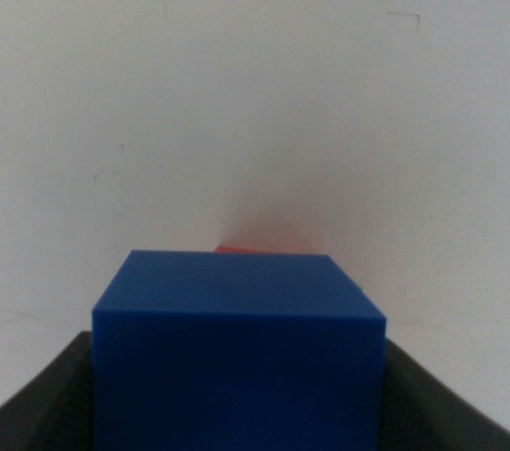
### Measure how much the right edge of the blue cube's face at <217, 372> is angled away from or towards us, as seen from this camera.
away from us by 6°

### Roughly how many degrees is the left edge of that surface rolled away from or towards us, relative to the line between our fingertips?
towards us by 4°

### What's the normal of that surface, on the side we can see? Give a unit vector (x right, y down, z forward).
[0.16, 0.05, -0.99]

